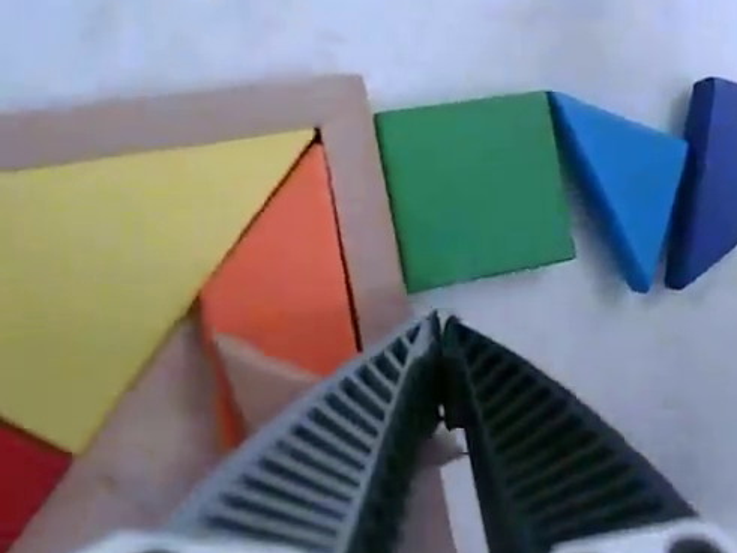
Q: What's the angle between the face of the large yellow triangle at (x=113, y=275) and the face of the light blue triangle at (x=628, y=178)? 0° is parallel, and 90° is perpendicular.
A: 1 degree
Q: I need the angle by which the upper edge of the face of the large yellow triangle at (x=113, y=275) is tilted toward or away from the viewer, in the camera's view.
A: toward by 5 degrees
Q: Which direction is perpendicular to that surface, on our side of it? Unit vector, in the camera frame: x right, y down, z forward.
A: x=0.13, y=0.10, z=-0.99
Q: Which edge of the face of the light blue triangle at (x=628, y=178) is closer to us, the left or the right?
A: left
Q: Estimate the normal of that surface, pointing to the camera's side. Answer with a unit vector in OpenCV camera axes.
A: x=0.12, y=0.09, z=-0.99
